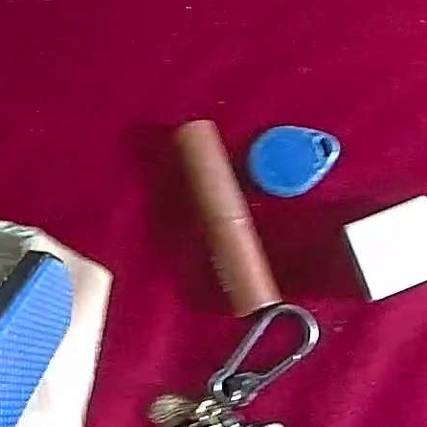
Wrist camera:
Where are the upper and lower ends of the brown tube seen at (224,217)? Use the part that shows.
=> (192,121) and (257,311)
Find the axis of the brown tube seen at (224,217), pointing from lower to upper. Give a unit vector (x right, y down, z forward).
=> [-0.30, -0.93, 0.23]
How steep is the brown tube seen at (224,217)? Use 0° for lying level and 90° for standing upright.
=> 2 deg
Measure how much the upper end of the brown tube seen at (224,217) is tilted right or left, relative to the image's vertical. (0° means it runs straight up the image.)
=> 19 deg left
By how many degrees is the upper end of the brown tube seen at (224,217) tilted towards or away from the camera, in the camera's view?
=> 13 deg away
